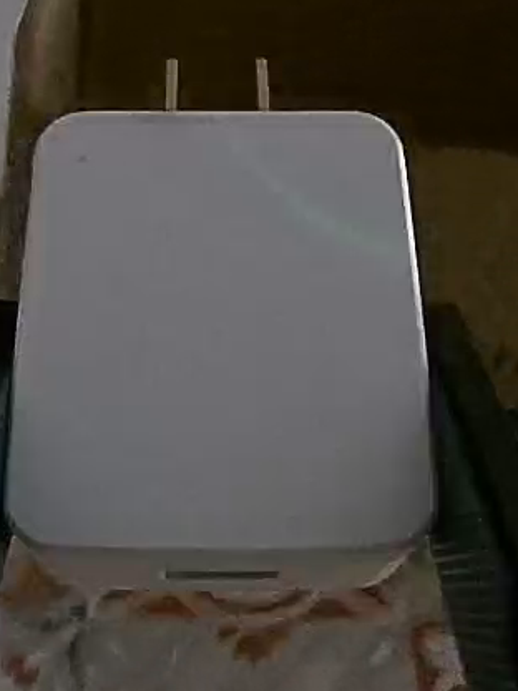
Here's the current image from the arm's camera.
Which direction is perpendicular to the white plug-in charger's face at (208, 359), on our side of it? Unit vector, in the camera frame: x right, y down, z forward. (0.02, -0.37, -0.93)
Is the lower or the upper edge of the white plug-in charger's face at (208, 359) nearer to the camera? lower
